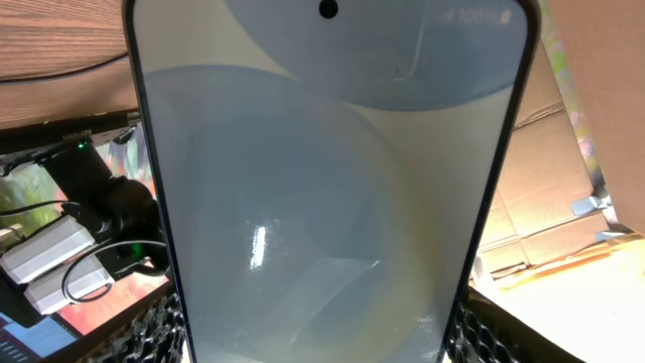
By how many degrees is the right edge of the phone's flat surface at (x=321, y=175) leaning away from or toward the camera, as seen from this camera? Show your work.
Normal (right, down, forward): [-0.05, 0.39, -0.92]
Result: 3° toward the camera

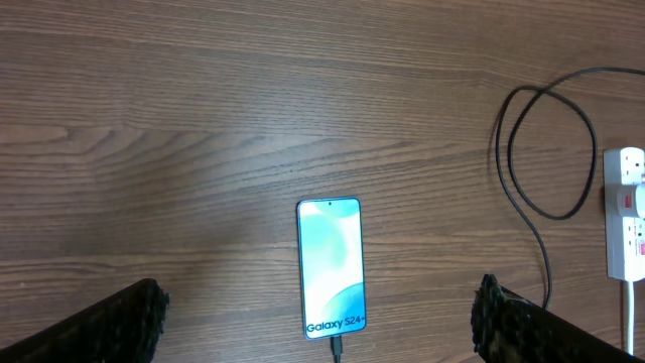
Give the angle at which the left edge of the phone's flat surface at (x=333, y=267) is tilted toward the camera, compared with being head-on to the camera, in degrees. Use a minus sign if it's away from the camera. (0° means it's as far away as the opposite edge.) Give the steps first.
Normal (right, down, forward): [0.27, -0.01, -0.96]
Result: 18

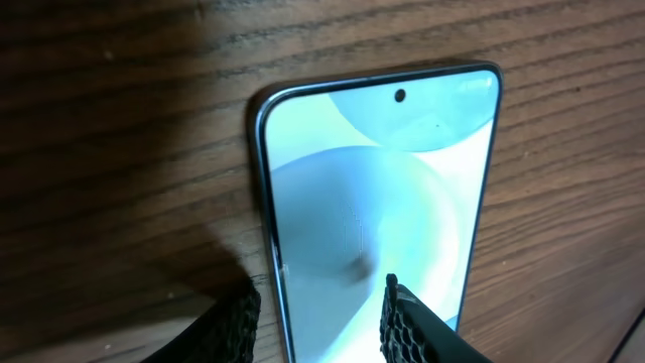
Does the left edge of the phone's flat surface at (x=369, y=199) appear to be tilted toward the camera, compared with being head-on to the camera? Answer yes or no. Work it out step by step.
Normal (right, down, forward): [0.40, 0.38, -0.84]
Result: Yes

